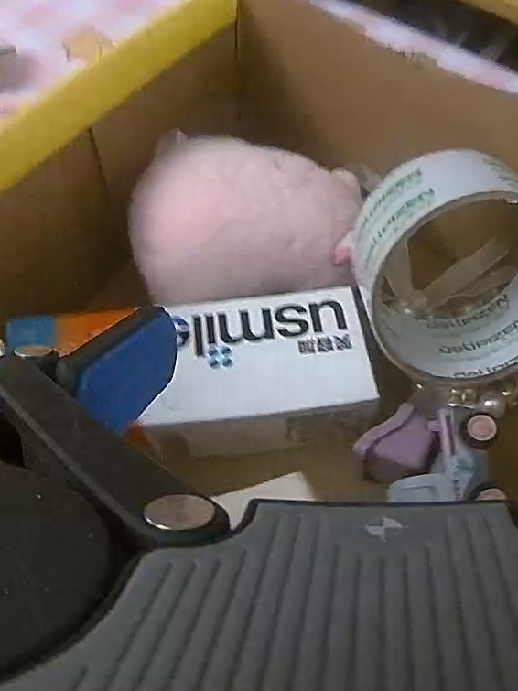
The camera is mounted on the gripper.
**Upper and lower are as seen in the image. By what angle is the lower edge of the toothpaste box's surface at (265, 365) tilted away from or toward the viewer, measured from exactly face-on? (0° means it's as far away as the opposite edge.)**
28 degrees toward the viewer.

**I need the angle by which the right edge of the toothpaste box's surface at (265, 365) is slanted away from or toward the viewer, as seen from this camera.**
3 degrees toward the viewer.

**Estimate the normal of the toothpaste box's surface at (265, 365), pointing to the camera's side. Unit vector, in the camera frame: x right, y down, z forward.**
[-0.05, -0.50, -0.87]

